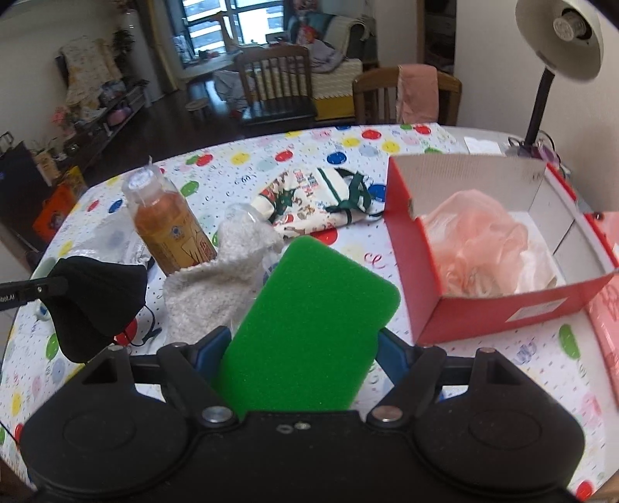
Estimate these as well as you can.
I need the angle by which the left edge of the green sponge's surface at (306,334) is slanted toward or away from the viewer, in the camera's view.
6° toward the viewer

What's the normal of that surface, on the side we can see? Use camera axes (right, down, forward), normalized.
[0.12, -0.34, -0.93]

